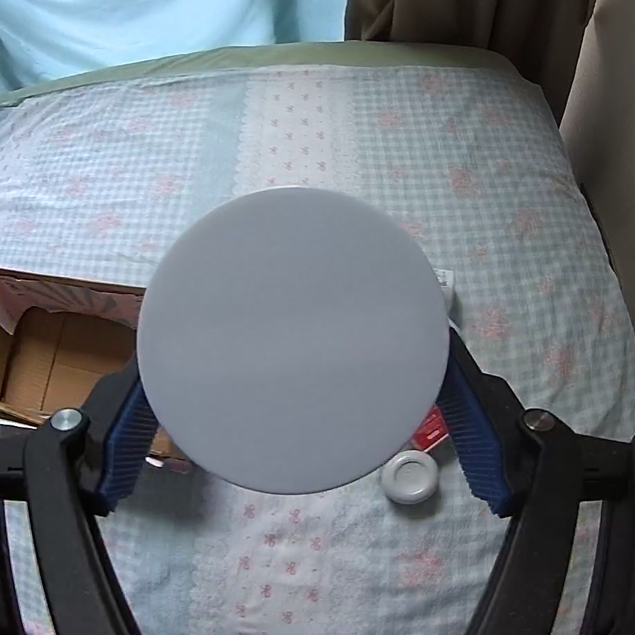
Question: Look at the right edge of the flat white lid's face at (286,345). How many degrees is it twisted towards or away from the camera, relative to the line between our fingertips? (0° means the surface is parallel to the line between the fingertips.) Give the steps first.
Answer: Normal (right, down, forward): (-0.01, -0.01, -1.00)
Line between the fingertips: (1.00, 0.00, 0.04)
Result: towards by 3°

